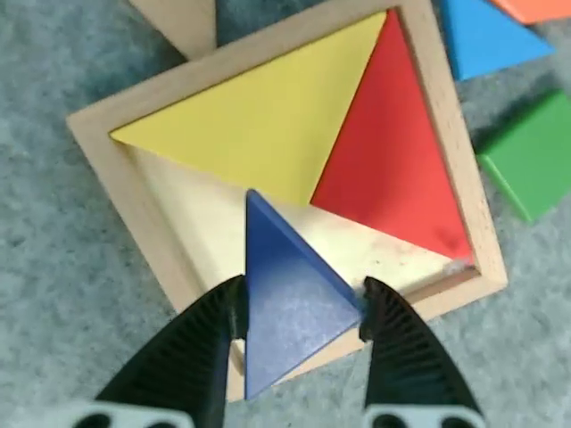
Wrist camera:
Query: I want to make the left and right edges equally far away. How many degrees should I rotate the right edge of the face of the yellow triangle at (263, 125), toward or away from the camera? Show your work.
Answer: Normal (right, down, forward): (0.08, 0.27, -0.96)
Result: turn it toward the camera by 1°
